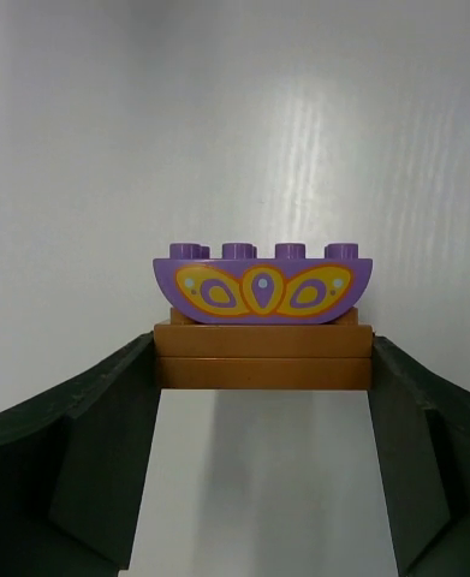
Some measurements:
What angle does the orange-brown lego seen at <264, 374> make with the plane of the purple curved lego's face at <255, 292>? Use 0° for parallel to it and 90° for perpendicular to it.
0°.

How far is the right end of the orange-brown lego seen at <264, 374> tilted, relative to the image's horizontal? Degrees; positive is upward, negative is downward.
0

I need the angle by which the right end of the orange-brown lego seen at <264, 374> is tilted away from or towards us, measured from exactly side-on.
2° towards.

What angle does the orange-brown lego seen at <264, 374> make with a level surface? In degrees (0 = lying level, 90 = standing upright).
7°.

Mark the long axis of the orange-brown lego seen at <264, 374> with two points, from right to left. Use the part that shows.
<371, 373> and <156, 374>

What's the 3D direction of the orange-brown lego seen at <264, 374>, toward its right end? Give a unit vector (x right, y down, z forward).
x=0.99, y=-0.01, z=-0.10

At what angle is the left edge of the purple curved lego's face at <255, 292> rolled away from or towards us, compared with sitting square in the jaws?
0°.

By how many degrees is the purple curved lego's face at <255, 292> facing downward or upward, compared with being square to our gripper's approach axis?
44° up.

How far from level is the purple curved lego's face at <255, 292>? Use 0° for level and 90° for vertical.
10°.

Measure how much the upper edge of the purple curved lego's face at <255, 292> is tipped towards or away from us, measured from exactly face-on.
7° towards.

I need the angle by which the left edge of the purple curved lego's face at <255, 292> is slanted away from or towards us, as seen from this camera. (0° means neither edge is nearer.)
4° away.

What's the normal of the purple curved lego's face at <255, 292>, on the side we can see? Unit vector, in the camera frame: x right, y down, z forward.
x=-0.10, y=0.10, z=-0.99

